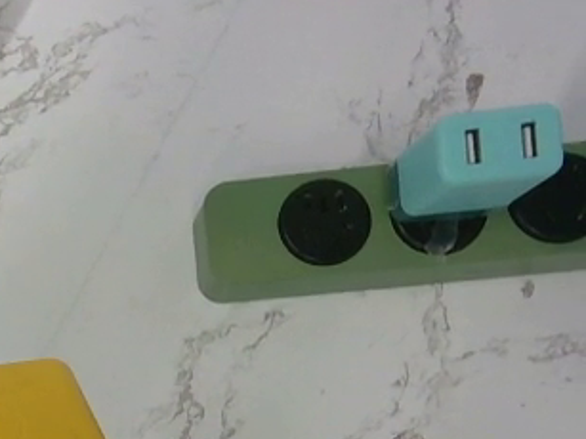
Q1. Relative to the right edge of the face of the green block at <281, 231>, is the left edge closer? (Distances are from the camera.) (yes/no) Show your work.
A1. Normal (right, down, forward): x=0.19, y=-0.35, z=-0.92
Result: Yes.

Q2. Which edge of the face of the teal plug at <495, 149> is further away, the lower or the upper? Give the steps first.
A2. Normal (right, down, forward): x=0.23, y=-0.30, z=-0.93
Result: Upper.

